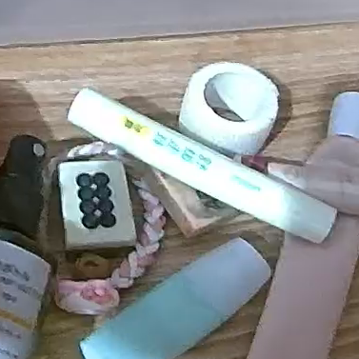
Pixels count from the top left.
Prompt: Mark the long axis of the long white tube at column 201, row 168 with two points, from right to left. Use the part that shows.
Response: column 331, row 230 and column 72, row 101

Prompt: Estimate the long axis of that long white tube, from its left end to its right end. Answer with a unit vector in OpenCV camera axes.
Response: [0.88, 0.46, -0.06]

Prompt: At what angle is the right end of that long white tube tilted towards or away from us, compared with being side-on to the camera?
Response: 2 degrees towards

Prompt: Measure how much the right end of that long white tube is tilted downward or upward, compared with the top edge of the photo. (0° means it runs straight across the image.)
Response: 26 degrees down

